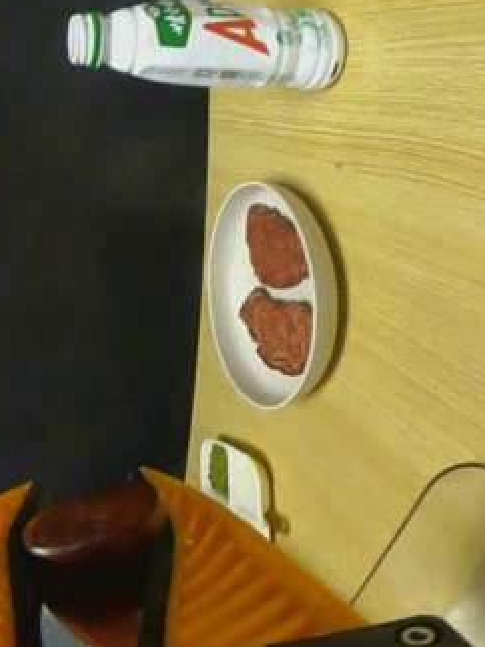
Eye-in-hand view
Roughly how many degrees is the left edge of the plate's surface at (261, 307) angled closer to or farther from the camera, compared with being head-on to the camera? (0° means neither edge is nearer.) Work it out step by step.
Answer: Normal (right, down, forward): x=-0.91, y=0.12, z=-0.40
Result: 65° farther from the camera
